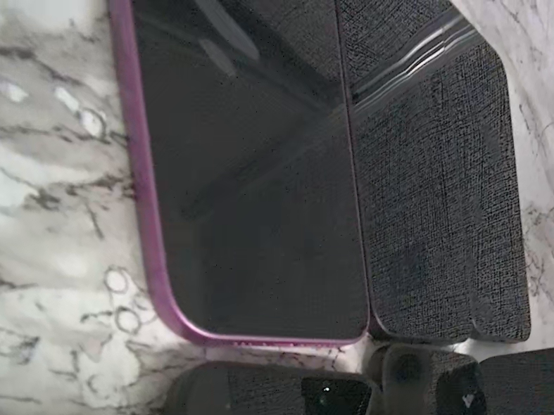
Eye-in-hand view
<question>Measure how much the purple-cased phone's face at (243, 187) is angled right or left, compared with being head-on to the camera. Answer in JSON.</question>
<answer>{"direction": "right", "degrees": 39}</answer>
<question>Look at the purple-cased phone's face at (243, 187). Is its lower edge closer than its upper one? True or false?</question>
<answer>True</answer>
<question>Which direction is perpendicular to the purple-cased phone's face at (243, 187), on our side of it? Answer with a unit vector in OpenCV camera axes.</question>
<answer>[0.63, -0.36, -0.69]</answer>
